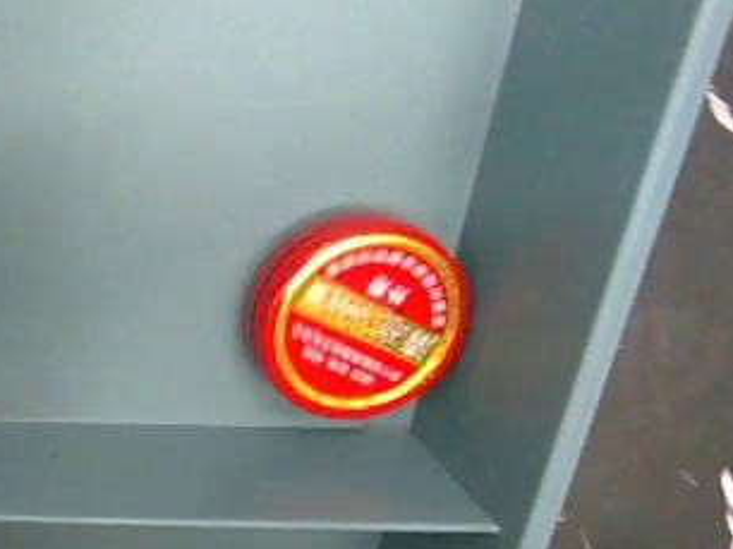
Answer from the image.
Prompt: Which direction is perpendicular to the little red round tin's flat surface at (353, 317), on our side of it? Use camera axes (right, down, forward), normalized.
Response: x=0.29, y=0.23, z=-0.93

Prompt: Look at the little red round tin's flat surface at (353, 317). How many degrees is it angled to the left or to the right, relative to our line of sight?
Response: 17° right.

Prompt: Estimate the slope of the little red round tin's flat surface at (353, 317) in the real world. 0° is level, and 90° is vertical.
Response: 6°.

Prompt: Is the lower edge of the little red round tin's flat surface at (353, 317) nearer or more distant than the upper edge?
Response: More distant.

